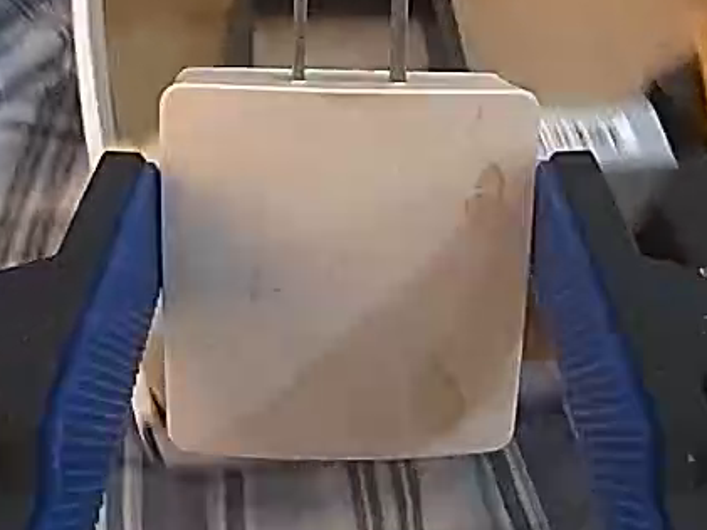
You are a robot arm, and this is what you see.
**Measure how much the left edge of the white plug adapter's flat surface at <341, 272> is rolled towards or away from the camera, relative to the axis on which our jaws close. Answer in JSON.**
{"direction": "towards", "degrees": 2}

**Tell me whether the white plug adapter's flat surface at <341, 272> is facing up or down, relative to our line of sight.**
Down

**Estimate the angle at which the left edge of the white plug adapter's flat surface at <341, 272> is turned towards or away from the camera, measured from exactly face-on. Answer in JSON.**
{"direction": "towards", "degrees": 2}

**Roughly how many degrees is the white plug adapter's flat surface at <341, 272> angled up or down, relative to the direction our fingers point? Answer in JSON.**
{"direction": "up", "degrees": 18}

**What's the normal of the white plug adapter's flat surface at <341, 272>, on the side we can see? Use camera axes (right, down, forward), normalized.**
[0.05, 0.29, -0.96]

